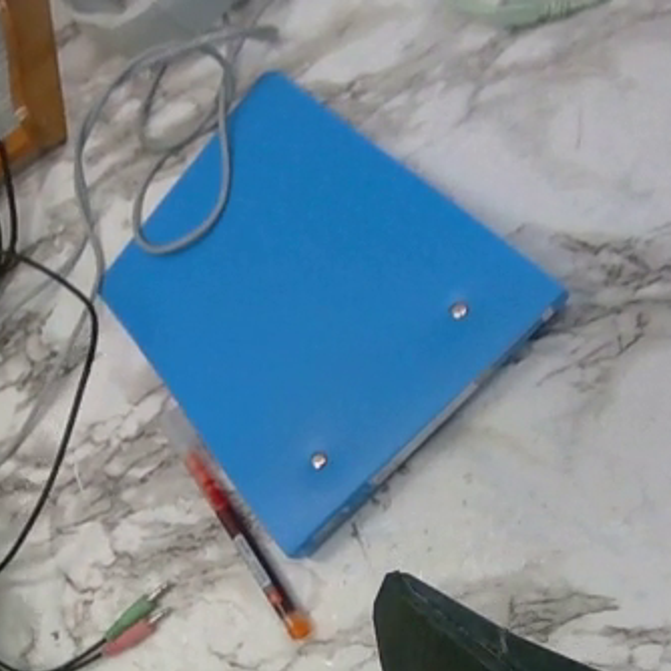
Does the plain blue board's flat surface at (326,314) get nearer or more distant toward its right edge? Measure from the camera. nearer
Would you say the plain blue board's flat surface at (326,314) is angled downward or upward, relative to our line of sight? up
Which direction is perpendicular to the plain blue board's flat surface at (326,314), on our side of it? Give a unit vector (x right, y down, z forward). [-0.47, -0.36, -0.80]
